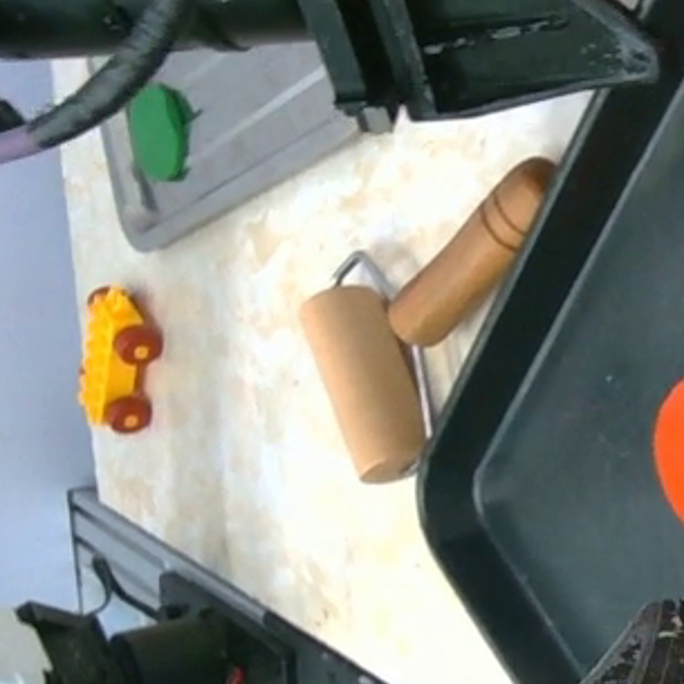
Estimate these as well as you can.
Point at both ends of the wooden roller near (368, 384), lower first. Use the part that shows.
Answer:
(401, 477) and (335, 286)
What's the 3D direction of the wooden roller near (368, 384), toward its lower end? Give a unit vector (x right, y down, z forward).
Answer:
[0.25, 0.87, -0.42]
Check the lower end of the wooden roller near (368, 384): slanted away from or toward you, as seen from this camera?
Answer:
toward
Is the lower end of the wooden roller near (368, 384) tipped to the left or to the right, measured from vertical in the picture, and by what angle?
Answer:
right by 19 degrees
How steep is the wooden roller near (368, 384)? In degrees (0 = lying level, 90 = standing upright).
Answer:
2 degrees
